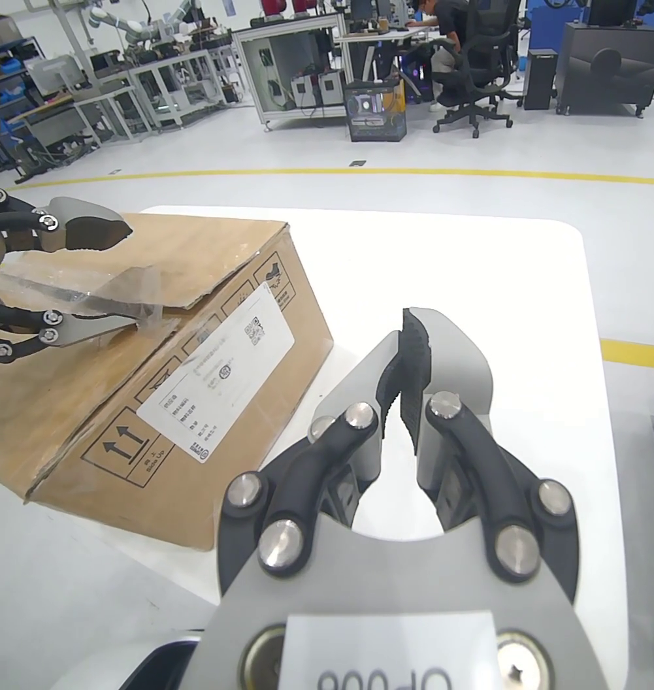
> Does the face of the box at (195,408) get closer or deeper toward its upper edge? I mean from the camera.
closer
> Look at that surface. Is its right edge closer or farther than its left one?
farther
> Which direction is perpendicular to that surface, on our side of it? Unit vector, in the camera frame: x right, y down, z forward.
(0.84, 0.20, -0.51)
